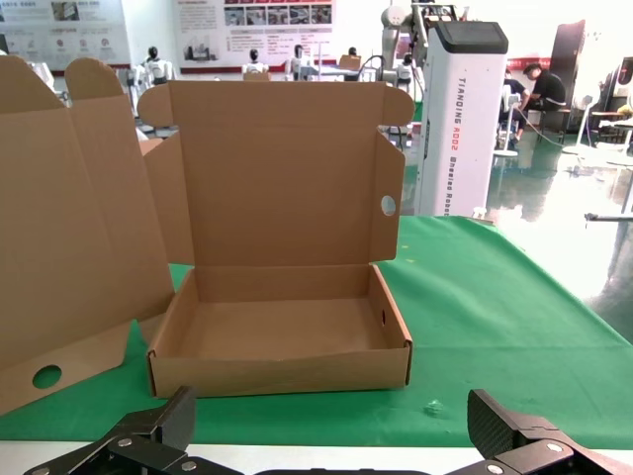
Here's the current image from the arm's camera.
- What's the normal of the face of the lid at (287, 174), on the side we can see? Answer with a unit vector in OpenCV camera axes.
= [0.07, 0.40, -0.91]
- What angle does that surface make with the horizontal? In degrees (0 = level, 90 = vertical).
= 88 deg
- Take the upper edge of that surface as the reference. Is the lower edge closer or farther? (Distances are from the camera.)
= Farther
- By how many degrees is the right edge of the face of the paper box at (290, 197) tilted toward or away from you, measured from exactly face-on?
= 1 deg away from me
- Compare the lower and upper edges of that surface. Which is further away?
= The lower edge
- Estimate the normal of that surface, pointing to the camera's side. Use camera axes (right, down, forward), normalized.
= [0.08, 0.39, -0.92]
